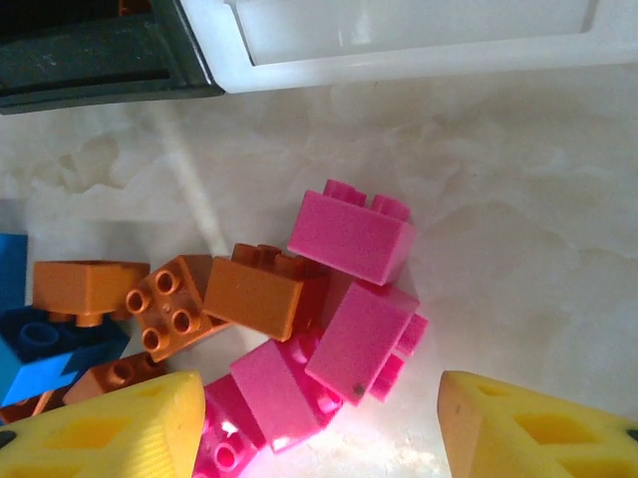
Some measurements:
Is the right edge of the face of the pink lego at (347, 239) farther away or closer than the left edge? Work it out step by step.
Normal (right, down, forward): [-0.33, -0.07, -0.94]
Result: Closer
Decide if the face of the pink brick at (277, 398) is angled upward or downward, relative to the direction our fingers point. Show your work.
Normal (right, down, forward): [-0.33, -0.05, -0.94]
Fingers: [0.00, -0.43, 0.91]
Result: Up
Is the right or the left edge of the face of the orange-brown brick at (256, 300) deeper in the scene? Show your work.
Normal (right, down, forward): [-0.32, -0.06, -0.94]
Result: Left
